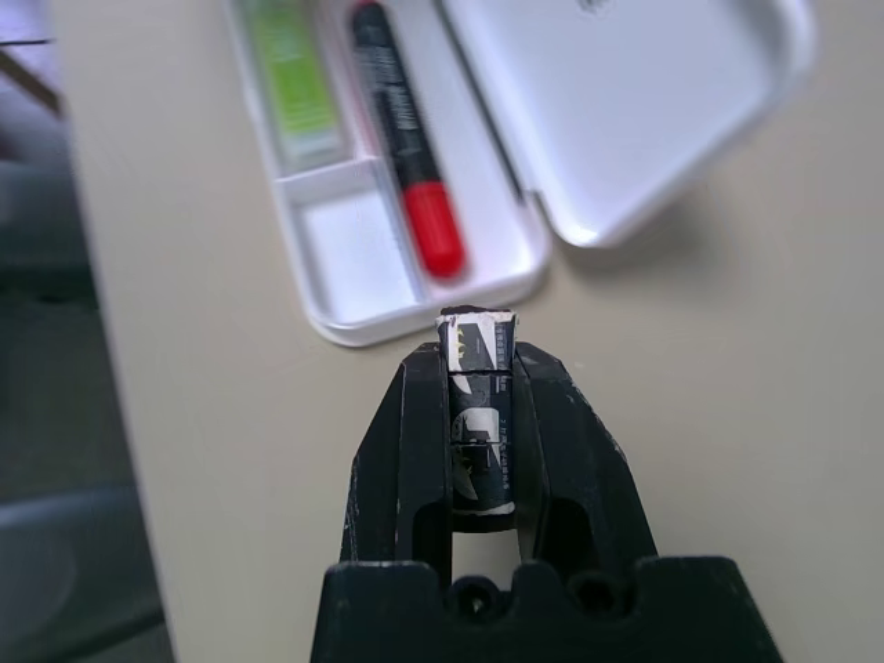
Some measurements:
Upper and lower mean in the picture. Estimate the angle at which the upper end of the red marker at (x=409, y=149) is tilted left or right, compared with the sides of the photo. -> Left by 18 deg
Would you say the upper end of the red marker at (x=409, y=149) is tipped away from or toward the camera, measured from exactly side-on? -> Away
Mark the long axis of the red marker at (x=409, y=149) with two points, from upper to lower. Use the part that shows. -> (x=359, y=1) and (x=451, y=277)
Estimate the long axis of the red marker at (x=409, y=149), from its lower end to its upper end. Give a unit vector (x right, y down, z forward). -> x=-0.29, y=-0.92, z=0.24
